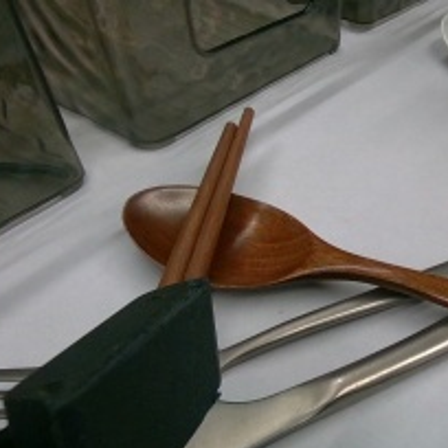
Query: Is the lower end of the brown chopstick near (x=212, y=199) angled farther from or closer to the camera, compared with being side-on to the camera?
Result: closer
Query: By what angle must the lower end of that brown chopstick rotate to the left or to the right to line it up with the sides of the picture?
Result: turn it right by 19°
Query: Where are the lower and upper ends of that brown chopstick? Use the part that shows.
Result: (x=179, y=292) and (x=244, y=106)
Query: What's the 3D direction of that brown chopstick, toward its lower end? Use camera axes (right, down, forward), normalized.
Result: [-0.22, 0.71, -0.67]
